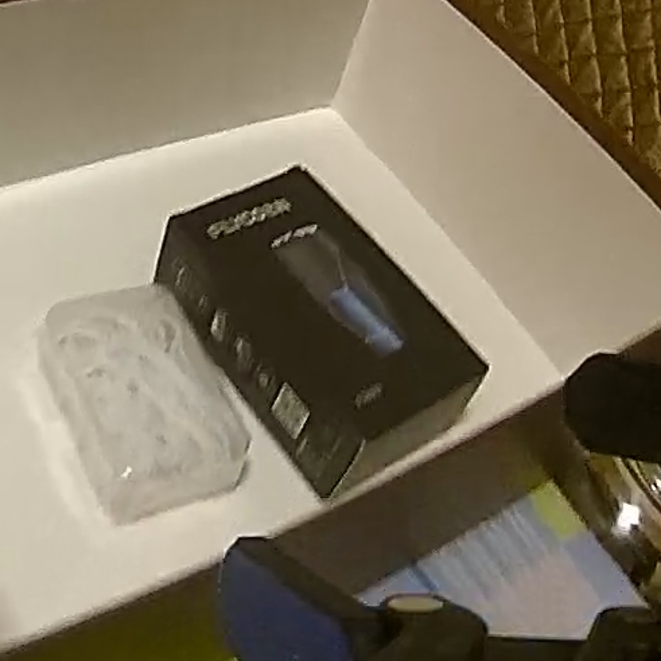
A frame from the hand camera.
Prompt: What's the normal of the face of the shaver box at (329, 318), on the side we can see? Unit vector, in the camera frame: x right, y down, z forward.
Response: [0.32, -0.61, -0.72]

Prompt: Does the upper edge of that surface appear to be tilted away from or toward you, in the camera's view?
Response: away

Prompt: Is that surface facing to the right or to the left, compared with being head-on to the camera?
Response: right

